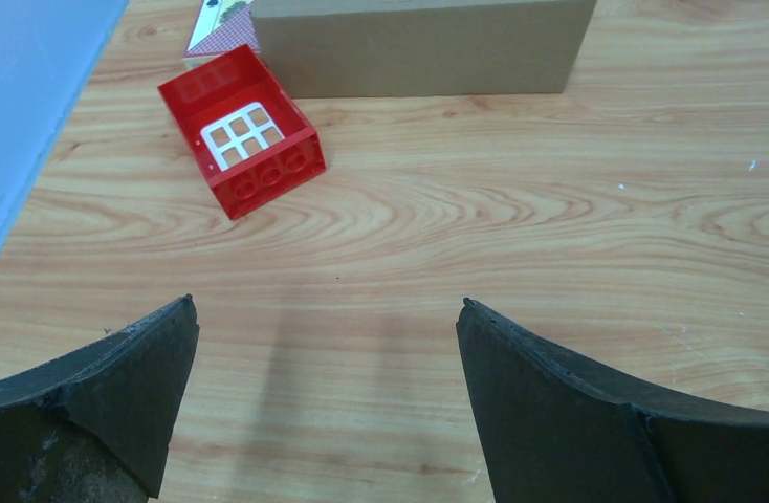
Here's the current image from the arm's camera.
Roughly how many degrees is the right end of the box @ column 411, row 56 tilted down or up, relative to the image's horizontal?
1 degree up
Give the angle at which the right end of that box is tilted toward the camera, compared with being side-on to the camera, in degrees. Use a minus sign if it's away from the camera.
1
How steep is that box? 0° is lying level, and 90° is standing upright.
2 degrees
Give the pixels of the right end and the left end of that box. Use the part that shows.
column 584, row 55 and column 254, row 58
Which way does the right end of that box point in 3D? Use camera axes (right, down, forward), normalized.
(1.00, 0.06, -0.06)
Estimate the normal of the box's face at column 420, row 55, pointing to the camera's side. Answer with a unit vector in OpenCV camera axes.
(-0.08, 0.89, -0.46)
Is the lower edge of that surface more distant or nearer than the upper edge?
more distant
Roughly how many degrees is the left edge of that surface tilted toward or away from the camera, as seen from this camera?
1 degree away
